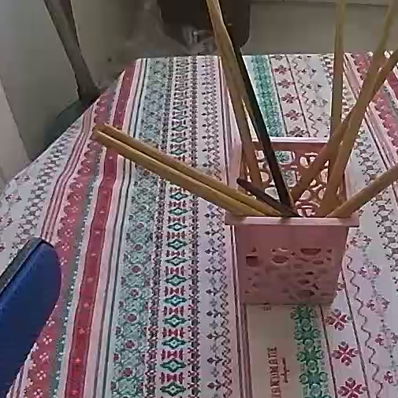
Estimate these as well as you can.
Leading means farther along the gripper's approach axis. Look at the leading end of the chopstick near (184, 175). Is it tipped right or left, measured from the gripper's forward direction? Right
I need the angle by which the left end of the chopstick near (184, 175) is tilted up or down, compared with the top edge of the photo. 27 deg up
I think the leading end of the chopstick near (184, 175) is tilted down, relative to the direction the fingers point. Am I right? Yes
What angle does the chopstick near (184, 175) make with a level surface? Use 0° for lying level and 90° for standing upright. 53 deg
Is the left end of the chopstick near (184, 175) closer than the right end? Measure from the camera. Yes
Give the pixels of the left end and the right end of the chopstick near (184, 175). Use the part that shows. (95, 128) and (275, 220)
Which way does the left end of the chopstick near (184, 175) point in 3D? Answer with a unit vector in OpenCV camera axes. [-0.57, -0.26, -0.78]
